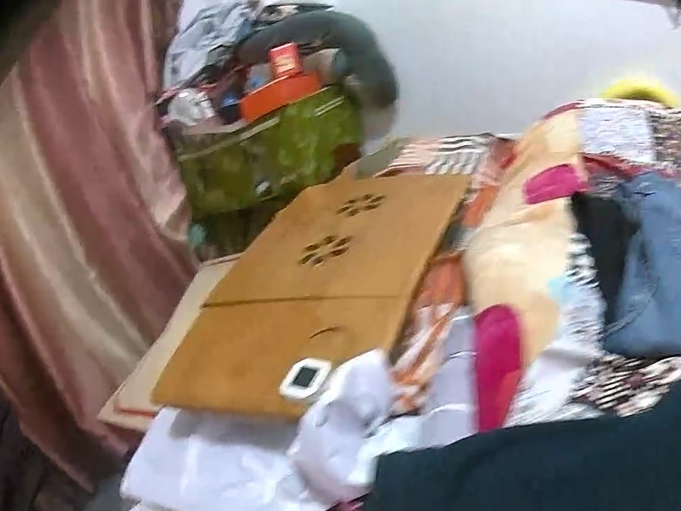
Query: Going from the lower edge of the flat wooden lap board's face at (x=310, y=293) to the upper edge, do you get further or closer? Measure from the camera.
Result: further
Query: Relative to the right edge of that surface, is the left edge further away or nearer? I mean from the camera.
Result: further away
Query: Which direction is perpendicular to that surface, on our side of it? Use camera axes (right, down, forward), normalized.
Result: x=-0.29, y=-0.82, z=-0.49
